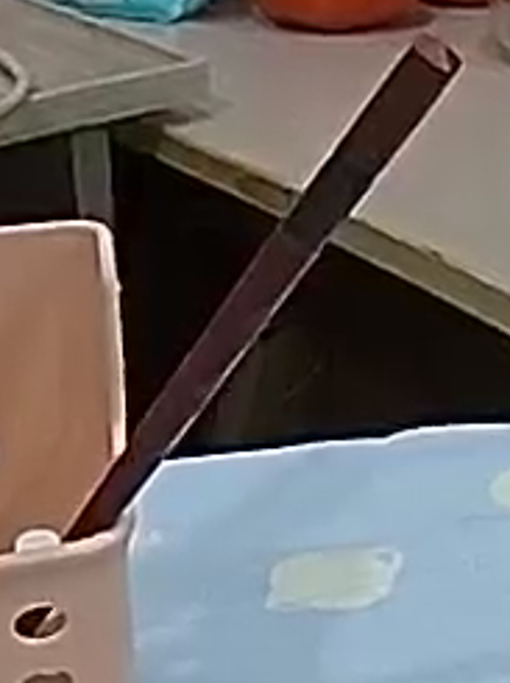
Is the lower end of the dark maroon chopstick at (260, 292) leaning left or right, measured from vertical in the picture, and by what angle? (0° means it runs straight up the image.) 36 degrees left.
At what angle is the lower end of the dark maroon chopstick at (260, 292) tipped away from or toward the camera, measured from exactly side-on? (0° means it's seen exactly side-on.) 35 degrees away.
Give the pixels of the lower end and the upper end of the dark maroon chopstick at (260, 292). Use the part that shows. (78, 543) and (446, 45)
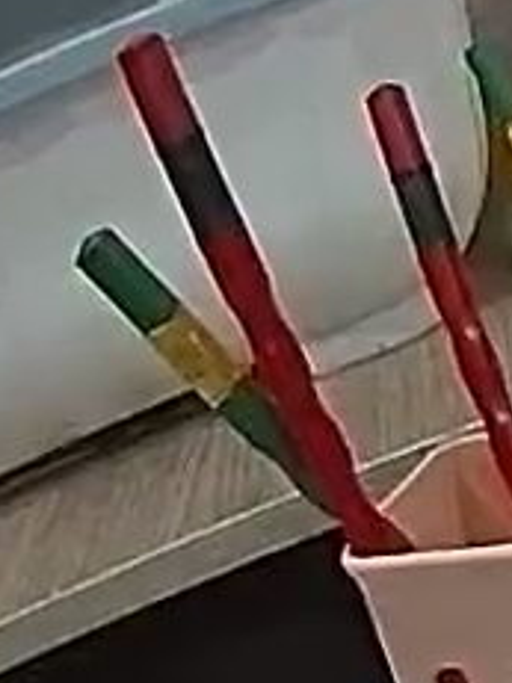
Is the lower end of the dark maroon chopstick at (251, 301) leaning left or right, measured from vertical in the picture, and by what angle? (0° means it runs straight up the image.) 25 degrees right.
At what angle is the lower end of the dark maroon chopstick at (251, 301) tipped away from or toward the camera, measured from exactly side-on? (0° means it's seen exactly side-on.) 6 degrees away.
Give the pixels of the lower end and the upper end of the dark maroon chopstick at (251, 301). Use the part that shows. (381, 564) and (135, 35)
